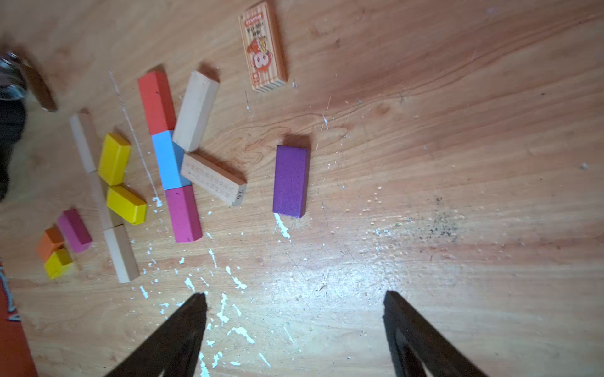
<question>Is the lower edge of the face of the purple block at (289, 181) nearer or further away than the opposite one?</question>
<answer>Further away</answer>
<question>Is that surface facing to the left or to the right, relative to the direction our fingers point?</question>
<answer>Left</answer>
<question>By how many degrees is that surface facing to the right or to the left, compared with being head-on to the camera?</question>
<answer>22° left</answer>
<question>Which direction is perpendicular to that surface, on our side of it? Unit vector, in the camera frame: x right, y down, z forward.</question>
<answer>x=-0.32, y=0.16, z=-0.93</answer>
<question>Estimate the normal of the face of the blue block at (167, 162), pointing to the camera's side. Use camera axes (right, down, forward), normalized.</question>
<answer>x=-0.30, y=0.16, z=-0.94</answer>
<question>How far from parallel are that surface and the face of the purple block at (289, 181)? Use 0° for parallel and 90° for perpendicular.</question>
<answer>1°</answer>
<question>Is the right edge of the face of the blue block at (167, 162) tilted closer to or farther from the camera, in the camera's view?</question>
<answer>Closer</answer>
